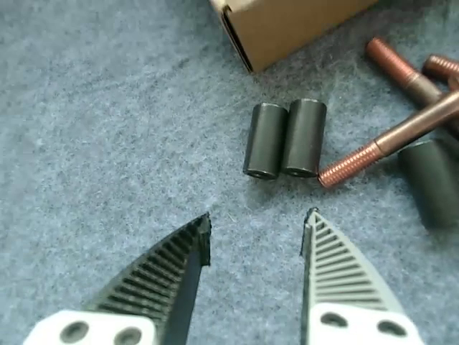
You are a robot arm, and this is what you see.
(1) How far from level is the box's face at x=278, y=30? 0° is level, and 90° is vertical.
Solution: 89°.
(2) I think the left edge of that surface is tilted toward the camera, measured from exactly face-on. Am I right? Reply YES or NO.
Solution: YES
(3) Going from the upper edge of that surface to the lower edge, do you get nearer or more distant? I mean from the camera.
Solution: More distant.
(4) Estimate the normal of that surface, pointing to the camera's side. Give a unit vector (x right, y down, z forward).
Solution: x=0.39, y=0.88, z=-0.29
